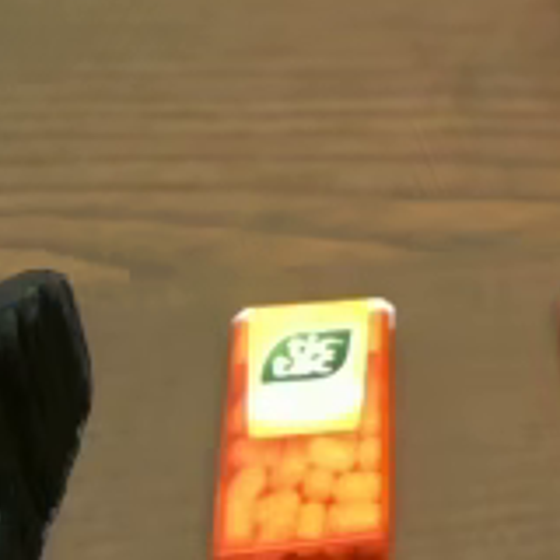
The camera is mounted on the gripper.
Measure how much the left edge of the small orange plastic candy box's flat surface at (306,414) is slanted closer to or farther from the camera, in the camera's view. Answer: Farther by 7°.
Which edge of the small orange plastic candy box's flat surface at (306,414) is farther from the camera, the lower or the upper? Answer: Upper.
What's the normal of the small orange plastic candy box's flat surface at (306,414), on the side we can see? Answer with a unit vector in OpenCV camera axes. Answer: x=-0.12, y=-0.60, z=-0.79
